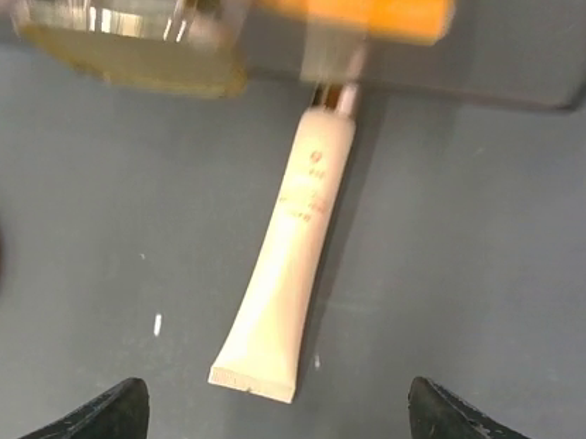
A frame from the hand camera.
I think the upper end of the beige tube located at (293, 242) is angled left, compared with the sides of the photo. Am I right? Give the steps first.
Ends: upper (340, 81); lower (248, 394)
Result: No.

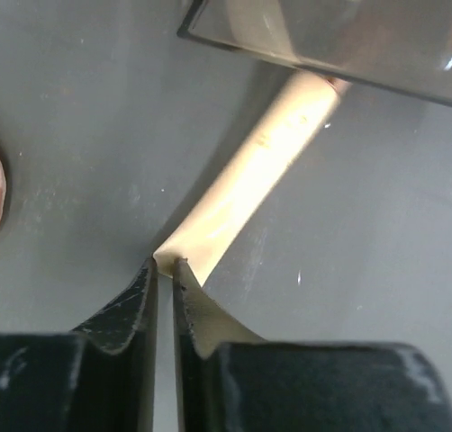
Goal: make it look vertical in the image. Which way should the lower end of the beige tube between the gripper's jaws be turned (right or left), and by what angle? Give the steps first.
Ends: lower (170, 279); upper (330, 71)
Result: Turn it 37° right.

